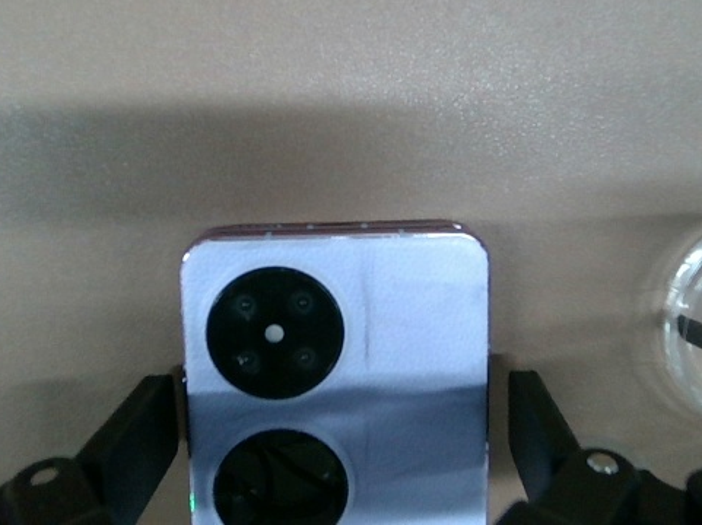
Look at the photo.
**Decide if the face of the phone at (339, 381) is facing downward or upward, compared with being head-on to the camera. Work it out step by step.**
Normal (right, down, forward): (0.03, 0.19, -0.98)
Result: Down.

